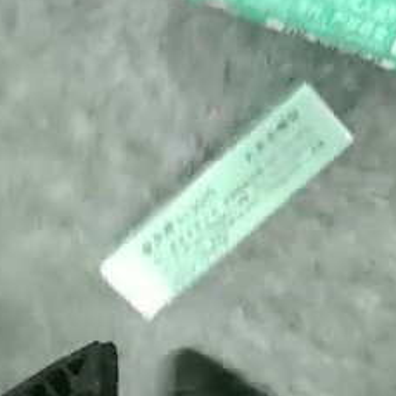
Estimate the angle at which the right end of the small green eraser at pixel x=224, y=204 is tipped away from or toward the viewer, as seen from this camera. away by 3 degrees
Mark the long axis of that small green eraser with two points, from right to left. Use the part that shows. x=331, y=108 and x=120, y=297
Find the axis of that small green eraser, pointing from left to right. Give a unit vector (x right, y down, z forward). [0.74, -0.67, 0.04]
